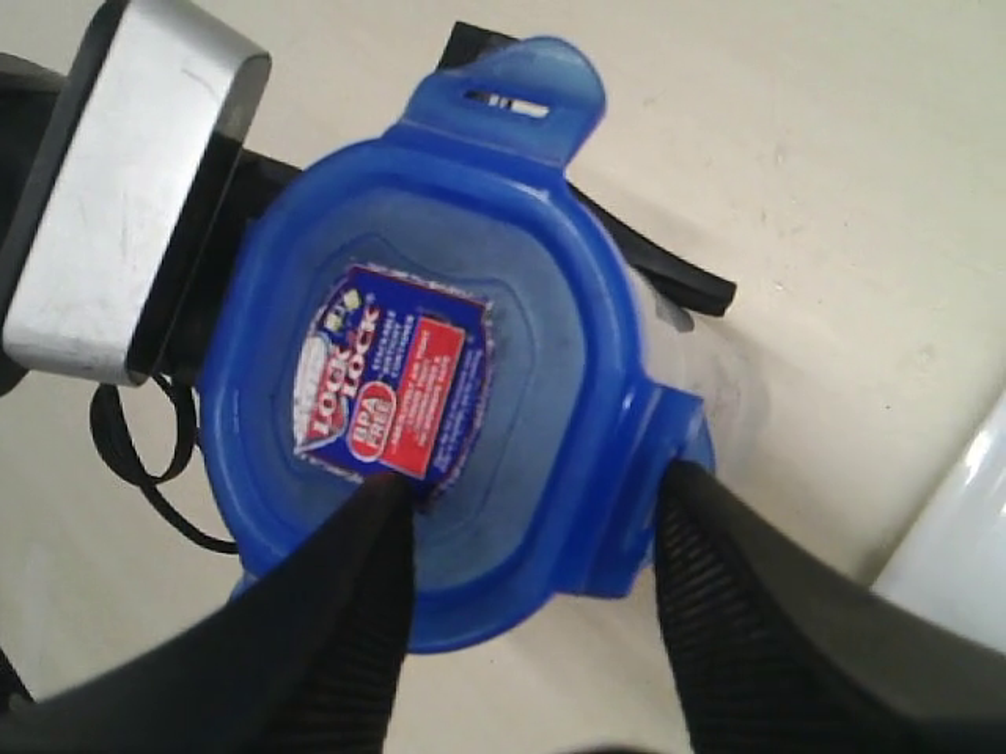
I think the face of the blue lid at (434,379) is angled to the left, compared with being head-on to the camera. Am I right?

yes

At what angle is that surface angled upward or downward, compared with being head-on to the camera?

up by 1 deg

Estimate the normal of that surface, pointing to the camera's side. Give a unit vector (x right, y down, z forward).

(-0.34, -0.02, -0.94)

